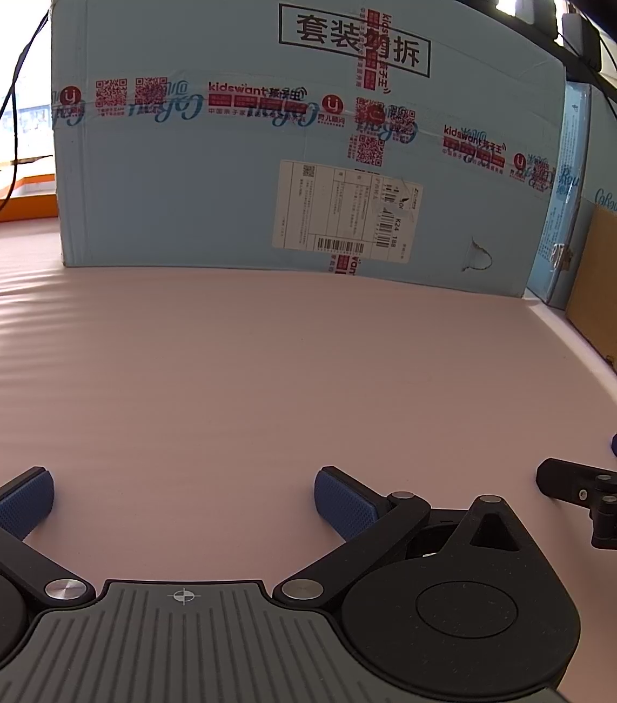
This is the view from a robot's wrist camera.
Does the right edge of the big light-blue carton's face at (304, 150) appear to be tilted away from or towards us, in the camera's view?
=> Away.
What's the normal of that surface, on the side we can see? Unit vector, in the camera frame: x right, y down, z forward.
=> [0.23, 0.54, -0.81]
